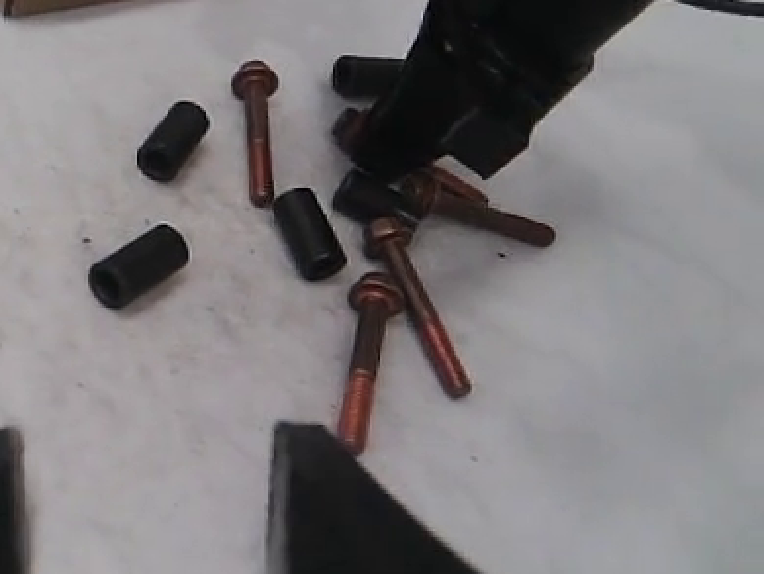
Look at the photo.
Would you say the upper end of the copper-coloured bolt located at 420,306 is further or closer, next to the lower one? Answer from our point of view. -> further
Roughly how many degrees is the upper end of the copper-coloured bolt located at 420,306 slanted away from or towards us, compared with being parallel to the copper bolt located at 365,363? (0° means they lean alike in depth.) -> towards by 16 deg
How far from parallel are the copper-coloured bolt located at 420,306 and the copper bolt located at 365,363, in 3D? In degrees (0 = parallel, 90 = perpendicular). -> 32 deg
